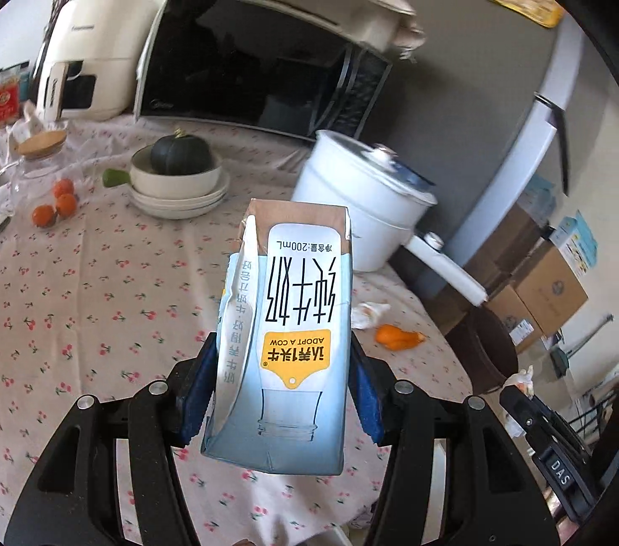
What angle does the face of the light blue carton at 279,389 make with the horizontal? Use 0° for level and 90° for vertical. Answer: 27 degrees
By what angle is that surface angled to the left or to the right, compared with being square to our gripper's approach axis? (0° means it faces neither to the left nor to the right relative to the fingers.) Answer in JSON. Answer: {"direction": "left", "degrees": 1}
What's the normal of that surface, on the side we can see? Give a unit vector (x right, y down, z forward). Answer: [0.09, -0.44, -0.90]
